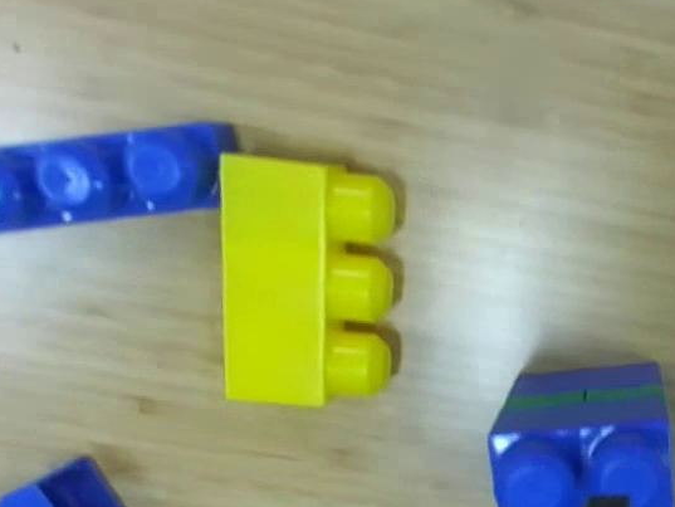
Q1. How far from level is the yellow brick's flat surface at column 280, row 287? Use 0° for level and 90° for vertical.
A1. 1 degree

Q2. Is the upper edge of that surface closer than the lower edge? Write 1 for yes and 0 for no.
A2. 1

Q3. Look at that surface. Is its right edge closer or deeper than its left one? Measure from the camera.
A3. closer

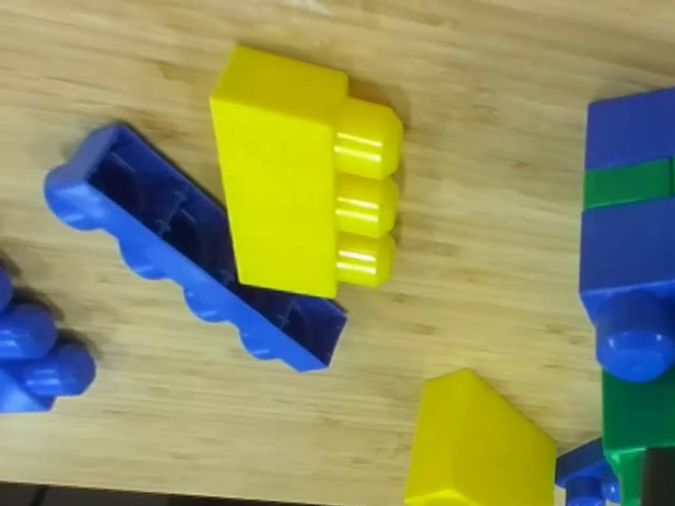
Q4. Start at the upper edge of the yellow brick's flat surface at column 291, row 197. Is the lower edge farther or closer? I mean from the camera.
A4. farther

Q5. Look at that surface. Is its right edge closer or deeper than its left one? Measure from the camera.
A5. closer

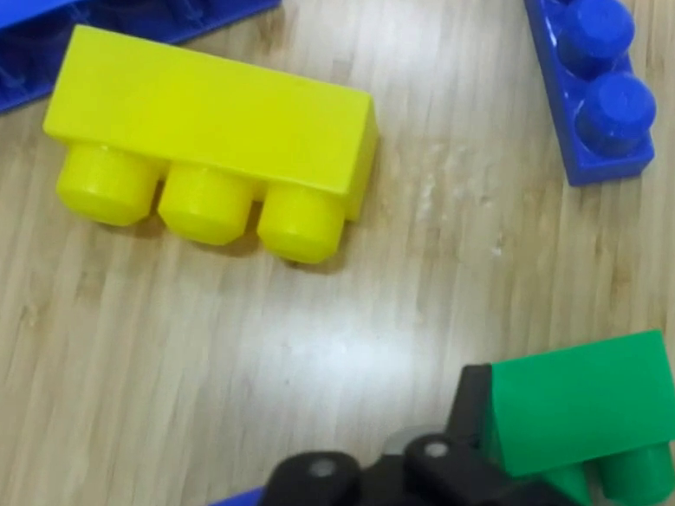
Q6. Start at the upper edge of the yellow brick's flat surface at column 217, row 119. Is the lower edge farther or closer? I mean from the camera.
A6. closer

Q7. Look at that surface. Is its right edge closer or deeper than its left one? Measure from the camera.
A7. closer

